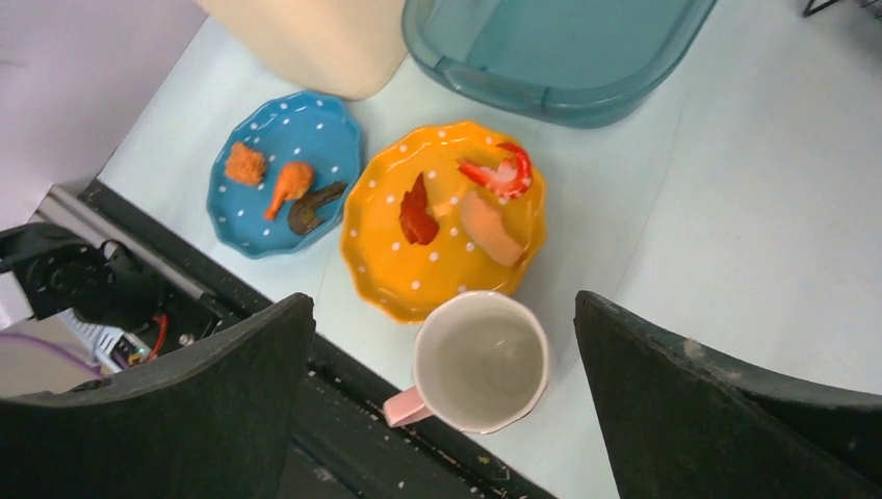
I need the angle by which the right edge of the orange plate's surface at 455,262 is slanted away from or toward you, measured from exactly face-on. toward me by 19°
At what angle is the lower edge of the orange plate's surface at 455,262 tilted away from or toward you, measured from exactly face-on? toward me by 16°
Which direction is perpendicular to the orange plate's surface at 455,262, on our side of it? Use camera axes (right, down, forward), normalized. (-0.34, -0.29, -0.89)
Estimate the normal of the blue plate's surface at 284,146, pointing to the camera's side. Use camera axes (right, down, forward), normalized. (-0.32, -0.31, -0.90)
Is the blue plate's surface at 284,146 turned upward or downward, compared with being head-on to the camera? upward
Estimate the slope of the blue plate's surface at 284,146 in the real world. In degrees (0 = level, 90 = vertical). 0°
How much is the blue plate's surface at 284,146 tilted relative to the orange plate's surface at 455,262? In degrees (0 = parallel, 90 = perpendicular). 1°
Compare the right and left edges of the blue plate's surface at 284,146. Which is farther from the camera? the left edge
